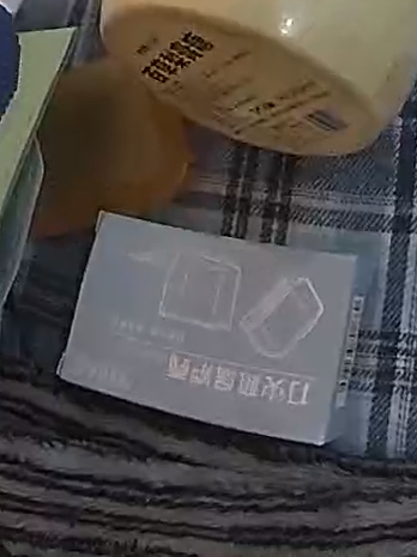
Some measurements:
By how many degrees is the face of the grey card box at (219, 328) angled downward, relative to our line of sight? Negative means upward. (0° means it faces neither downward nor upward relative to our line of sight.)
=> -2
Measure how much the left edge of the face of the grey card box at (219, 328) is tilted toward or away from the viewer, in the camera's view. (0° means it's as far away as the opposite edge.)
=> away by 16 degrees
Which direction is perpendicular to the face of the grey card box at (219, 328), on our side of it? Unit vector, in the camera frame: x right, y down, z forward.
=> [-0.28, -0.09, -0.95]
